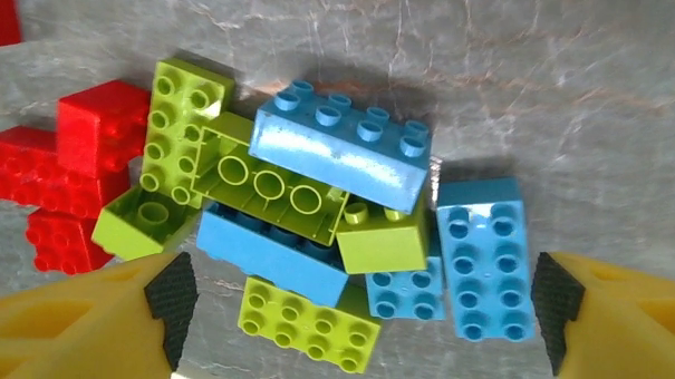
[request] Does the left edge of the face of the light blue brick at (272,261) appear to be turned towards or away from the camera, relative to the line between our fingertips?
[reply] away
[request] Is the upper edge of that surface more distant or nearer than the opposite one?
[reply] nearer
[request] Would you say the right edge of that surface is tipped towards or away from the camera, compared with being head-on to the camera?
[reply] towards
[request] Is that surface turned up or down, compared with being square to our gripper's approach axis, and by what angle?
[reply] up by 10°
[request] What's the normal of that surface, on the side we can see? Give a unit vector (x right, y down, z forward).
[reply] (-0.24, 0.44, -0.86)
